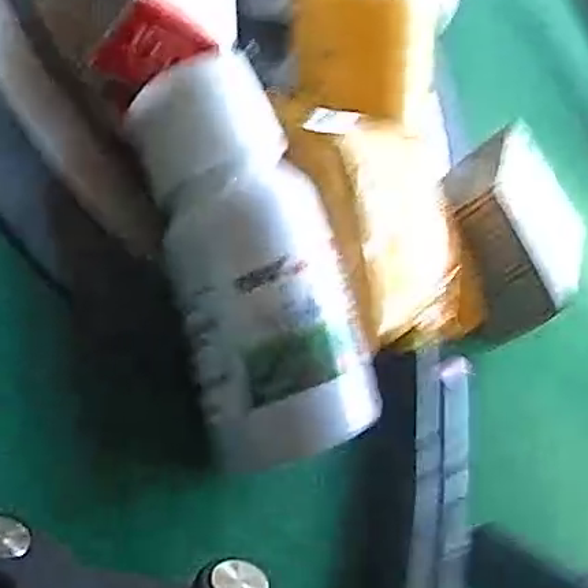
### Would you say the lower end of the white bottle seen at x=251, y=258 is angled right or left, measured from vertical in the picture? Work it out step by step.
Ends: lower x=293, y=460; upper x=186, y=61
Result: Right.

